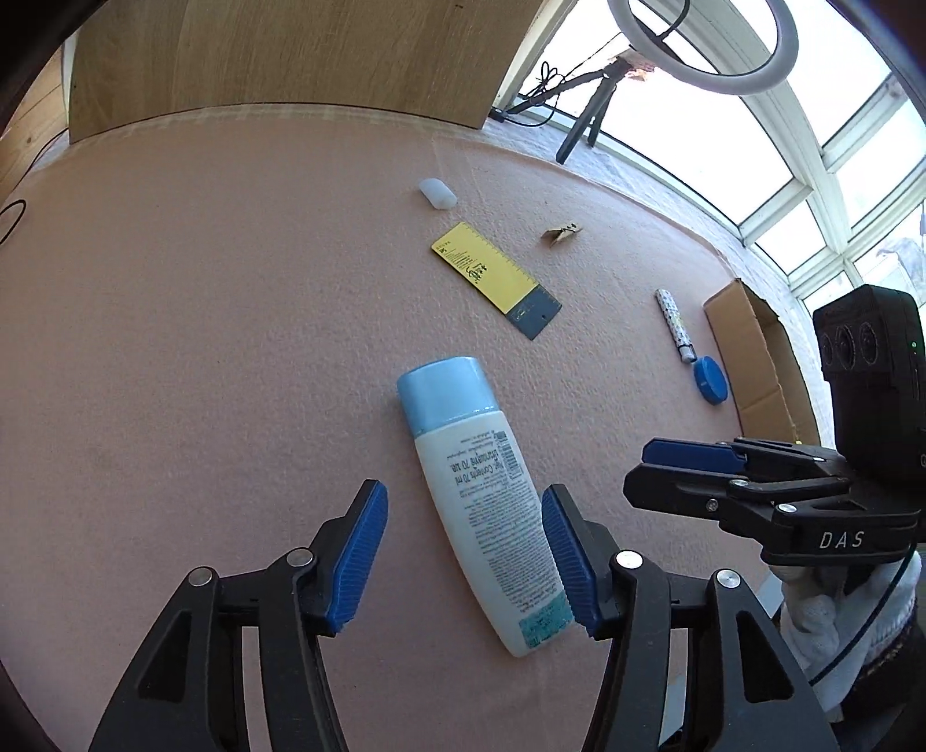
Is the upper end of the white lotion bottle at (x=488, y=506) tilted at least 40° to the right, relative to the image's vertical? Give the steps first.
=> Ends: upper (x=437, y=360); lower (x=541, y=650)
Result: no
